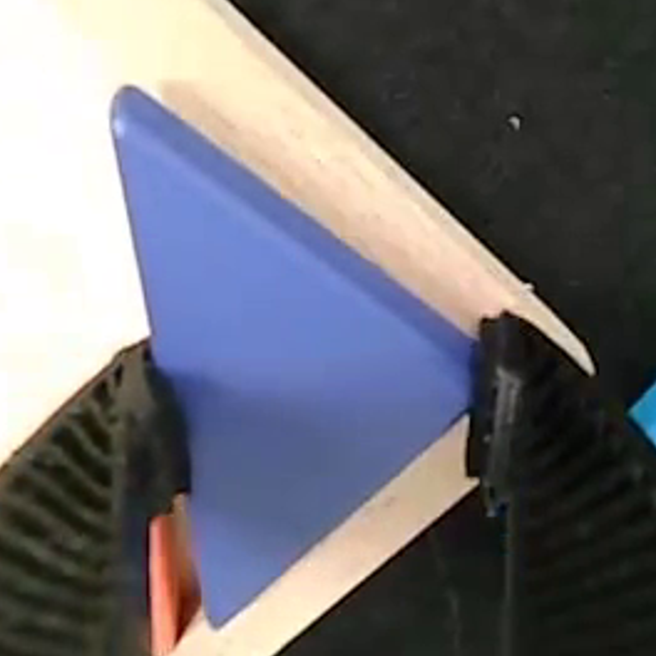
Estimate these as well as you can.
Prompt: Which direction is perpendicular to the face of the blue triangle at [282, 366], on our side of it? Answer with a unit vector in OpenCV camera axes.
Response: [-0.05, 0.52, -0.86]

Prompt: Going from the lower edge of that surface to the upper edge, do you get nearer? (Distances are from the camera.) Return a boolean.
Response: True

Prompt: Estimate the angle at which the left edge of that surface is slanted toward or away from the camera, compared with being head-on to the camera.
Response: Away by 6 deg

